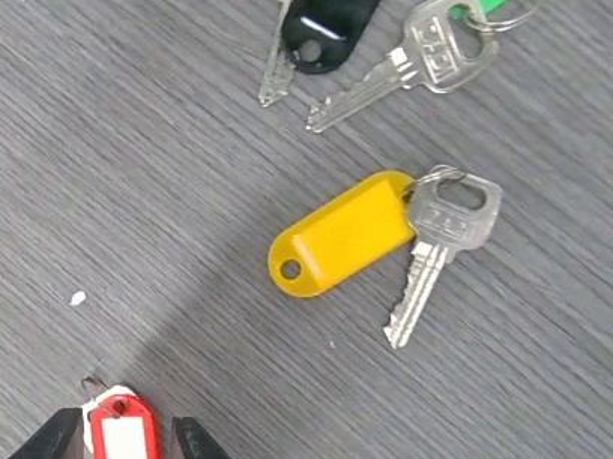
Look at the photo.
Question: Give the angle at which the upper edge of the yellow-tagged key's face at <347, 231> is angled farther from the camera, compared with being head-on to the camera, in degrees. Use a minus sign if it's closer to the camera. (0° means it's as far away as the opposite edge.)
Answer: 4

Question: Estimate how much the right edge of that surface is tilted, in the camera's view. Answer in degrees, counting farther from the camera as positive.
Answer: 8

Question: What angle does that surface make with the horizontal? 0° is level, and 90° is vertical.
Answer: 1 deg

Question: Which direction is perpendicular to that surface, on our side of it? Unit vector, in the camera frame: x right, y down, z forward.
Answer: (0.08, -0.07, -0.99)

